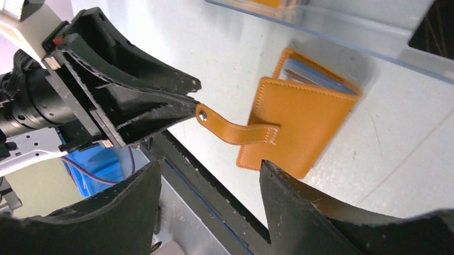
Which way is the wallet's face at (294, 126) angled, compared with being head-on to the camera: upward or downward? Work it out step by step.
Normal (right, down, forward): [0.00, 0.61, -0.79]
Result: Downward.
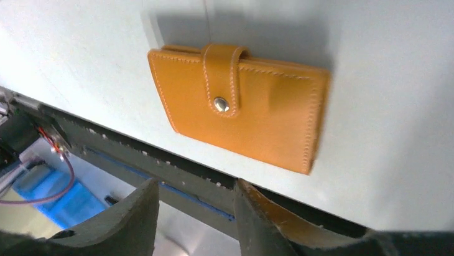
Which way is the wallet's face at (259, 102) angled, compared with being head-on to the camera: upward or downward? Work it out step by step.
Normal (right, down, forward): [-0.47, 0.64, -0.61]
Result: Downward.
